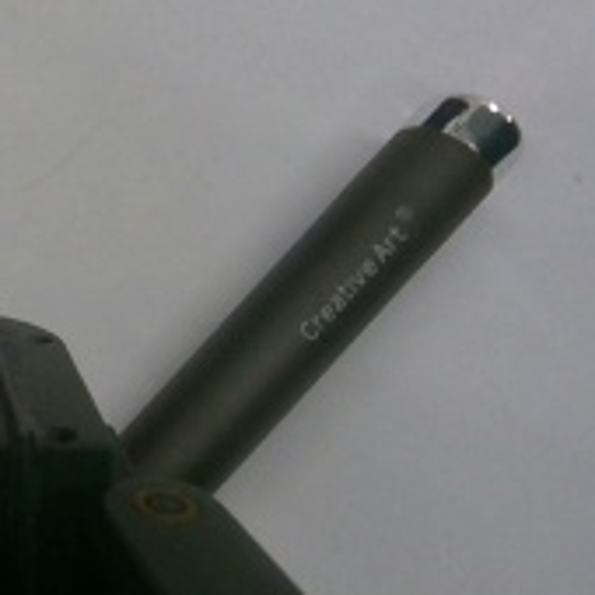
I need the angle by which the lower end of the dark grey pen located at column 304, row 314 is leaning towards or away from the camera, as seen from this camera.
20 degrees towards

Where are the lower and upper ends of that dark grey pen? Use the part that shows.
column 147, row 485 and column 494, row 106

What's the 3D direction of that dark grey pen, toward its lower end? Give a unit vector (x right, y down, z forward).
(-0.60, 0.73, -0.33)

